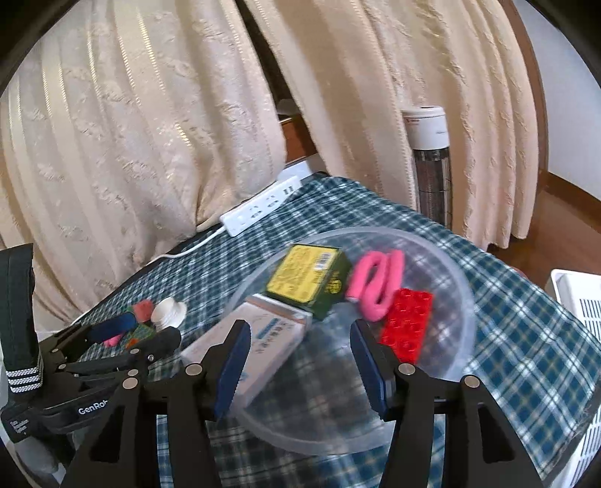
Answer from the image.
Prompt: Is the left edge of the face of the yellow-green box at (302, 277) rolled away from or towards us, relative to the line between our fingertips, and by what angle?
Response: Away by 30 degrees.

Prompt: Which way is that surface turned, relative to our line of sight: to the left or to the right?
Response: Left.

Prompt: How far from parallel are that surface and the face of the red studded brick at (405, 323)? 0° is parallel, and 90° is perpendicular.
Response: 16 degrees.

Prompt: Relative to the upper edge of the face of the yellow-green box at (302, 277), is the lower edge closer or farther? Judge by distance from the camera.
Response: Closer.

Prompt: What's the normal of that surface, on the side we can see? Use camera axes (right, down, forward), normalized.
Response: x=-0.51, y=-0.66, z=-0.55

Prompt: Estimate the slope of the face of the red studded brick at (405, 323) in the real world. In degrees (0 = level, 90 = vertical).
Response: 5 degrees.

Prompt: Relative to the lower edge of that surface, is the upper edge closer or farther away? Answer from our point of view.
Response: Farther away.

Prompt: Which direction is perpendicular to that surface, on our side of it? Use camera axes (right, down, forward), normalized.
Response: x=-0.27, y=-0.81, z=-0.51

